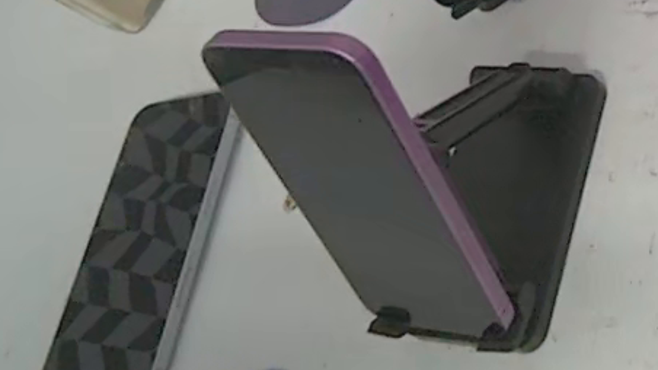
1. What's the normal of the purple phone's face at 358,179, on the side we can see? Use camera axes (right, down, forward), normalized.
(-0.49, 0.73, -0.47)
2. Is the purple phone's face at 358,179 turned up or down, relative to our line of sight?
down
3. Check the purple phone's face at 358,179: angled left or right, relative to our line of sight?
left
